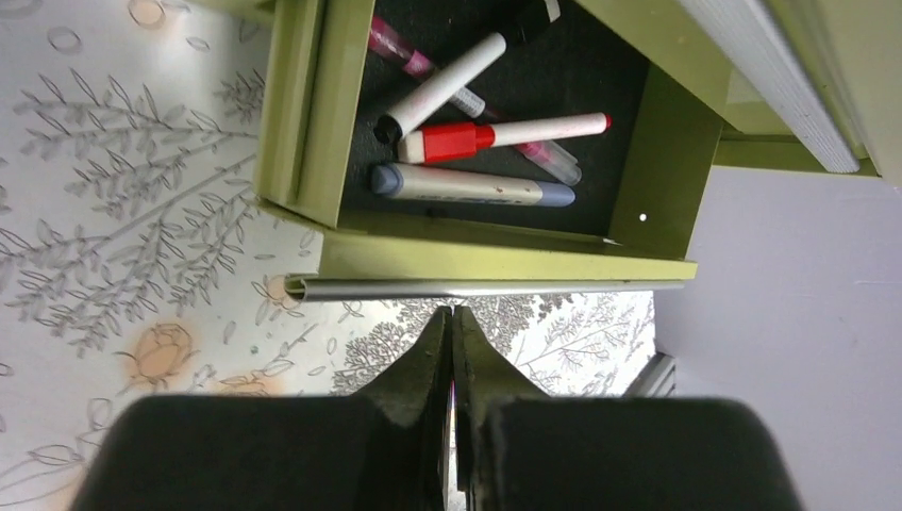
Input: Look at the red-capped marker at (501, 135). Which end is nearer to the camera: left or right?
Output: left
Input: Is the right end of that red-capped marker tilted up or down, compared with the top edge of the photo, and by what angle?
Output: up by 8°
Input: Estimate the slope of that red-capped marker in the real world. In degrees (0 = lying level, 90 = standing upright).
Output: 6°
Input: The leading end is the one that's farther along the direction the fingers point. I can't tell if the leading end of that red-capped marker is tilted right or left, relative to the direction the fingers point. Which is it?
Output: right
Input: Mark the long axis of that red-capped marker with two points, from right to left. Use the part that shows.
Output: (611, 121) and (397, 149)
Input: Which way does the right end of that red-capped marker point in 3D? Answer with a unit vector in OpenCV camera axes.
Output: [0.81, -0.24, 0.53]
